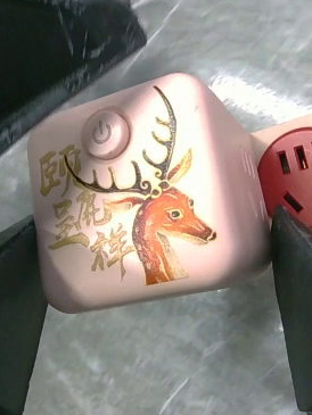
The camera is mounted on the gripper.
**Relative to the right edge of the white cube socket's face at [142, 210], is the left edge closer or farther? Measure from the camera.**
Farther.

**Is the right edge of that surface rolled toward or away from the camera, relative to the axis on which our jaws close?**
Toward the camera.

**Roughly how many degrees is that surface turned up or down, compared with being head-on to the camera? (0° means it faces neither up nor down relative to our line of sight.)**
Up by 3°.

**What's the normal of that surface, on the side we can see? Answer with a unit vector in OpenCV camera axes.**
(-0.33, -0.05, -0.94)

